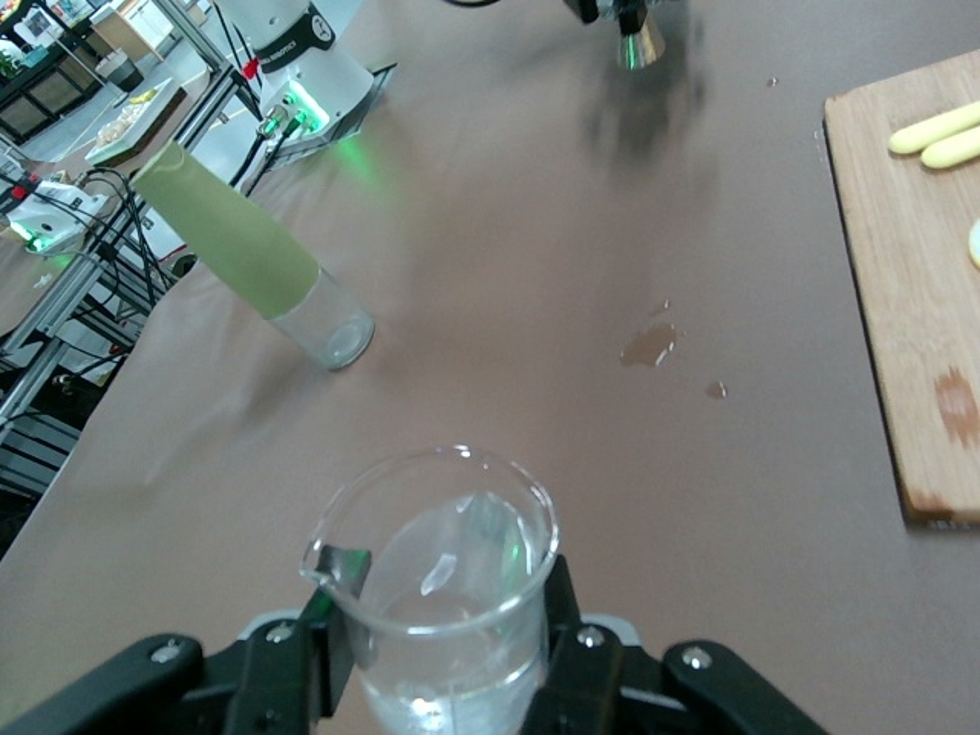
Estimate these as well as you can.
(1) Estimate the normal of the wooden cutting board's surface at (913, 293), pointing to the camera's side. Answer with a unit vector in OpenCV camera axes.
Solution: x=-0.49, y=-0.55, z=-0.68
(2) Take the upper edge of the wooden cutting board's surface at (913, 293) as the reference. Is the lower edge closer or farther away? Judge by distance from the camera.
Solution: Closer
